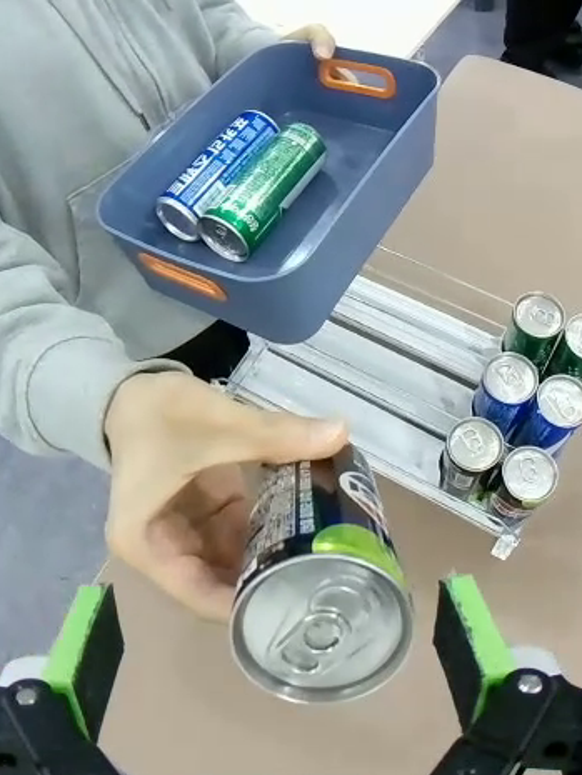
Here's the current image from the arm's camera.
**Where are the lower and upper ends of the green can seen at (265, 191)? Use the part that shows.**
(213, 251) and (318, 132)

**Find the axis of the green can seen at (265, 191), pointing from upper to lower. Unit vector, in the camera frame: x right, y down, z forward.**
[-0.55, 0.78, -0.30]

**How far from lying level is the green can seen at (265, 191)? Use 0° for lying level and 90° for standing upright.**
2 degrees.

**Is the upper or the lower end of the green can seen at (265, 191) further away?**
Upper.

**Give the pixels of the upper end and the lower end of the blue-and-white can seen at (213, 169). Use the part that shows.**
(264, 112) and (164, 227)

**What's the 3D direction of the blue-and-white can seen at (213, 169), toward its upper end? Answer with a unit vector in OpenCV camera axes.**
[0.50, -0.80, 0.33]

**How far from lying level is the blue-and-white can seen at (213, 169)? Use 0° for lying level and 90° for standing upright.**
3 degrees.

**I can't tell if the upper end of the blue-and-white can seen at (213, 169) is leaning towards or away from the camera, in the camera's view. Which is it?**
Away.

